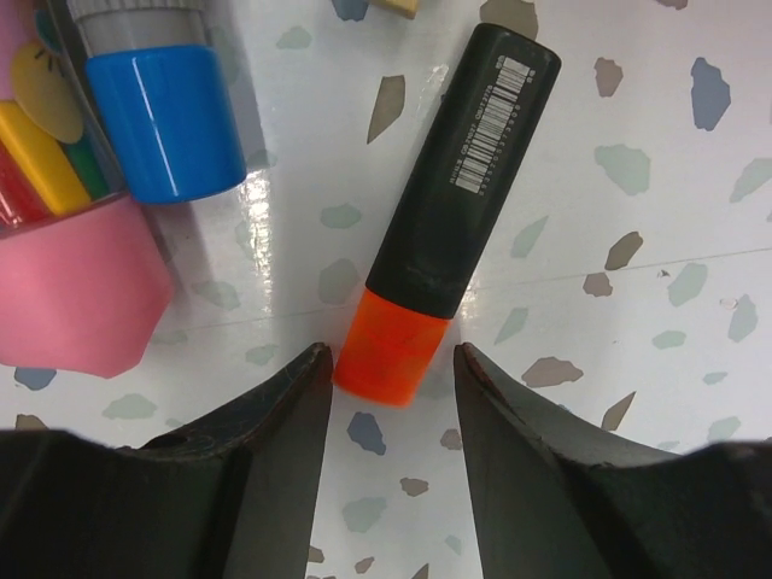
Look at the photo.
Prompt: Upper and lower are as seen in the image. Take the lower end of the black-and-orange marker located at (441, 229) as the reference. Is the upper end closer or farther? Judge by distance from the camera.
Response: Closer.

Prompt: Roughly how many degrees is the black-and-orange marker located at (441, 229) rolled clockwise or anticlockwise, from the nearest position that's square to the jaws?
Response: 25° clockwise.

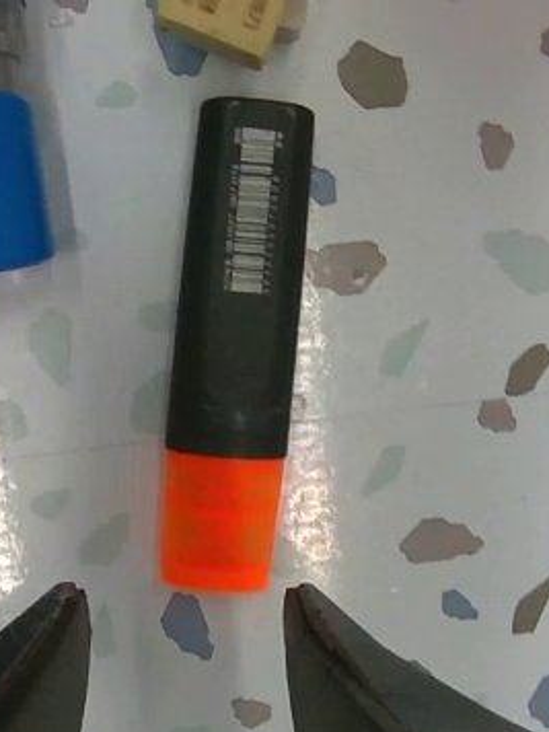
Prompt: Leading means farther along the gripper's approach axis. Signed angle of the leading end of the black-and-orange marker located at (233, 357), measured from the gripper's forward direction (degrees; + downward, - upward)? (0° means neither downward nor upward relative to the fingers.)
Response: -54

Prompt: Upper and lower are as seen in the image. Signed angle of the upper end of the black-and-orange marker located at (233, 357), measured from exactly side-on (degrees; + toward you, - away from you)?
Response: 4

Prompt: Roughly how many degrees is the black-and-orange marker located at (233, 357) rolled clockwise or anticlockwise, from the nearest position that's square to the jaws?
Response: 5° clockwise.

